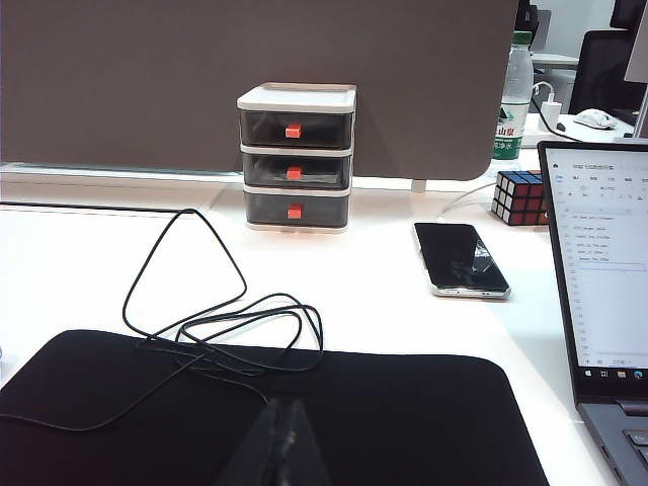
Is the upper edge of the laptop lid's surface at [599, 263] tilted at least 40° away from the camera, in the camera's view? no
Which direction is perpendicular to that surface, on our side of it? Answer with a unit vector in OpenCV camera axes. (-0.06, -0.36, -0.93)
